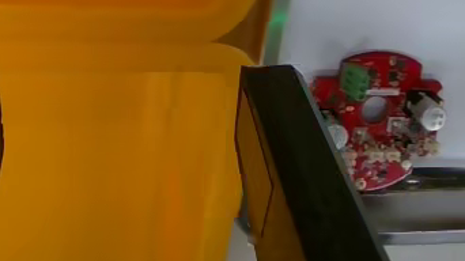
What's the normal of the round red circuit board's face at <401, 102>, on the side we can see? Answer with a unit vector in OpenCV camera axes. [0.30, 0.55, -0.78]
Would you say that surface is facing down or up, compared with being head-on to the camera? down
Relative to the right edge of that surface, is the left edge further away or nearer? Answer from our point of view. nearer
